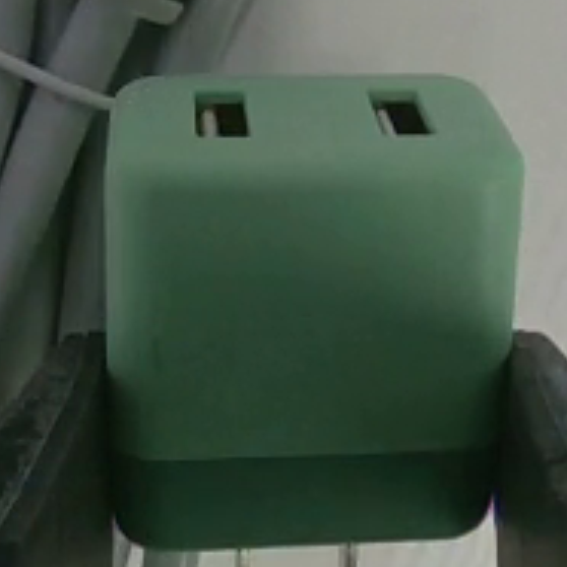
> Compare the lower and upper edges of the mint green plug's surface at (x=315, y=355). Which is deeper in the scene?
Lower.
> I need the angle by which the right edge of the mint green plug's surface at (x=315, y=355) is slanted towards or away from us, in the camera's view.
Away by 6°.
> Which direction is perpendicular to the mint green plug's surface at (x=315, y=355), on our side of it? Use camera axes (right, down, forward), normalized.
[0.07, 0.39, -0.92]
